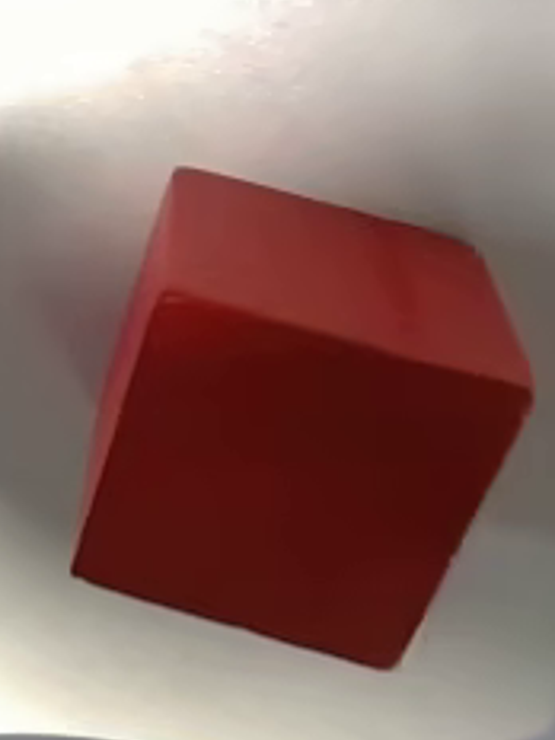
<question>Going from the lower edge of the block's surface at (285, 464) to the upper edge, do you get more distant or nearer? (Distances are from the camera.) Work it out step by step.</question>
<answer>Normal (right, down, forward): x=0.04, y=0.44, z=-0.90
Result: Nearer</answer>
